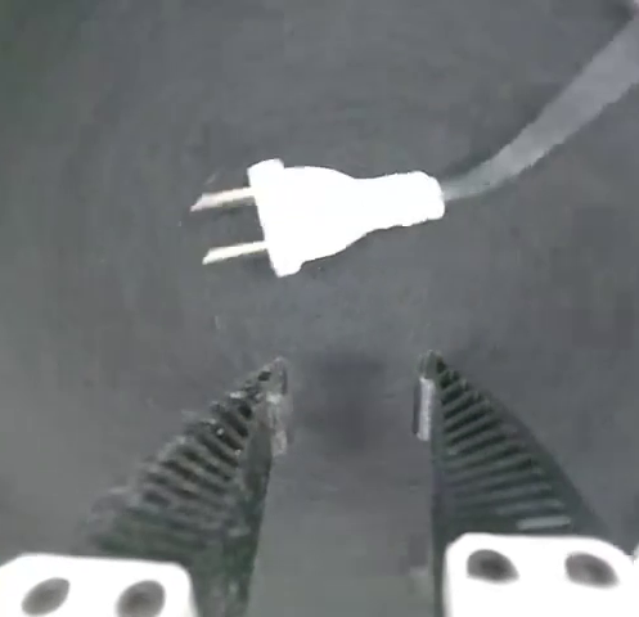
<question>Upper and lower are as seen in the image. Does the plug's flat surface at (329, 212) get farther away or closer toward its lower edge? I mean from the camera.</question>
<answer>farther away</answer>
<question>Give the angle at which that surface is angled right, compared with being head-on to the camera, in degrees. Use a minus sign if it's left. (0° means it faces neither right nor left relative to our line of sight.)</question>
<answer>1</answer>
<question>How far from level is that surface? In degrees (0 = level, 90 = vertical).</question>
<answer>3 deg</answer>
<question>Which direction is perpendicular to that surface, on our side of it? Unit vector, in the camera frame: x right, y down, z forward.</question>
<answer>[0.01, 0.42, -0.91]</answer>
